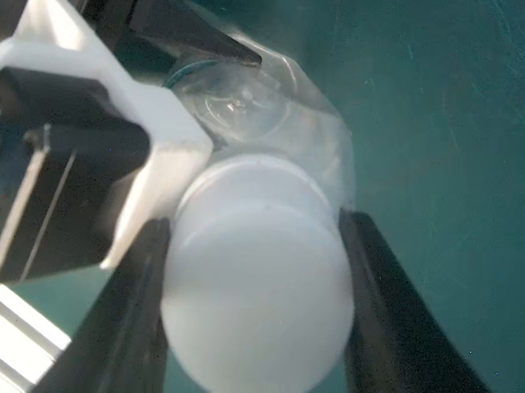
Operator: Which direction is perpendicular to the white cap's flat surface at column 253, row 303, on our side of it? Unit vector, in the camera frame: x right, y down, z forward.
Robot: x=0.02, y=0.45, z=-0.90
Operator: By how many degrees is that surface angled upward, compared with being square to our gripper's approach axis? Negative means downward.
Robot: 23
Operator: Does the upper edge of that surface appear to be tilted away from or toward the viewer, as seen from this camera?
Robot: Toward the viewer
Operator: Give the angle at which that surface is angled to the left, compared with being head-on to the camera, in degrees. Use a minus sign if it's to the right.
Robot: 0
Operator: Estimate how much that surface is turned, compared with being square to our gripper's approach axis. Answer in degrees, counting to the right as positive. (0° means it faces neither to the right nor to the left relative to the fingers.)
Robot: -2
